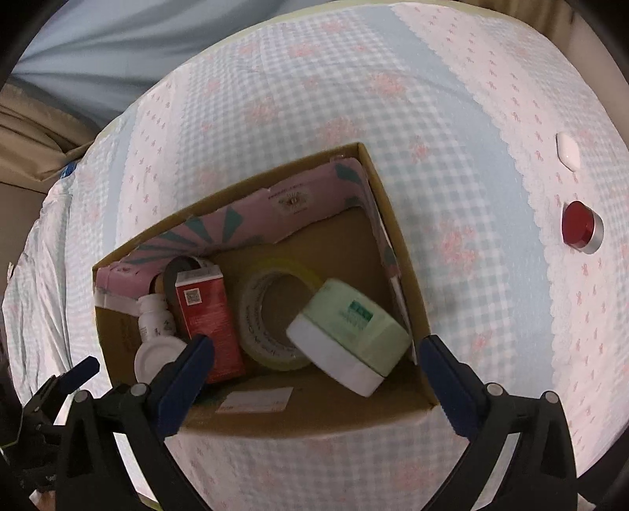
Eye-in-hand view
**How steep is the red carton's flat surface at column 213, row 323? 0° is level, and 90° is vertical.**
35 degrees

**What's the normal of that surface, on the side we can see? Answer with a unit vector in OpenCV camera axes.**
(0.35, -0.02, -0.94)

